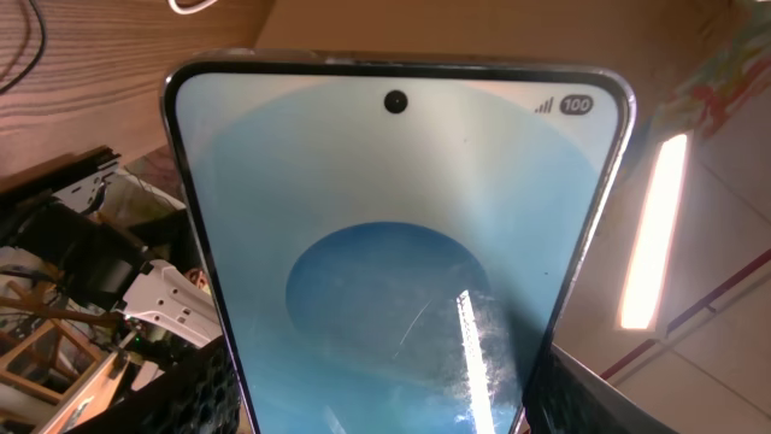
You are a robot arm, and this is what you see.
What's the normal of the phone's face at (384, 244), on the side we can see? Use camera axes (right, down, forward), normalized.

(-0.03, 0.48, -0.88)

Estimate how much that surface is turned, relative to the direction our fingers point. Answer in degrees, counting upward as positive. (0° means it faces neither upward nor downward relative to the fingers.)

-3

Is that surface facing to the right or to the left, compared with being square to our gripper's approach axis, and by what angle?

left by 1°

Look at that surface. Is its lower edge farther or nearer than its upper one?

farther

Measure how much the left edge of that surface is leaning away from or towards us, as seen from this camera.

away by 2°

